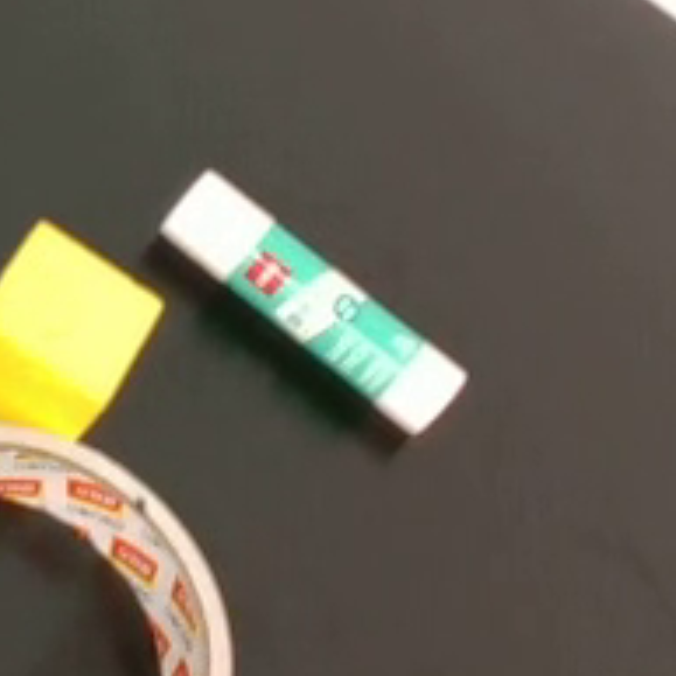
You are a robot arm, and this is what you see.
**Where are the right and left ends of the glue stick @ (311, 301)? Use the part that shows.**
(443, 408) and (183, 197)

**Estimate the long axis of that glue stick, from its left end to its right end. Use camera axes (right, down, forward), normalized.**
[0.76, 0.64, 0.06]

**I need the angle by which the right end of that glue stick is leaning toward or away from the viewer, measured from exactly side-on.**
3° away from the viewer

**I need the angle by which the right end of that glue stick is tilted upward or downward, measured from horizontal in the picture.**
39° downward

